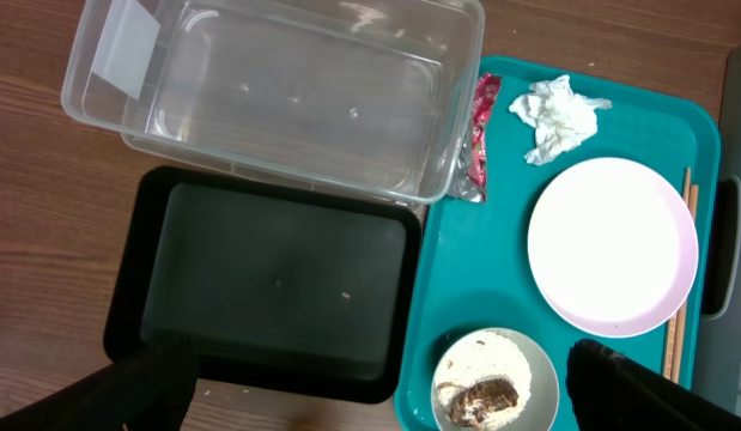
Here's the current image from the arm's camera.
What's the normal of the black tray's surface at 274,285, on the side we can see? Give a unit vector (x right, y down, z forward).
[0.03, -0.09, -1.00]
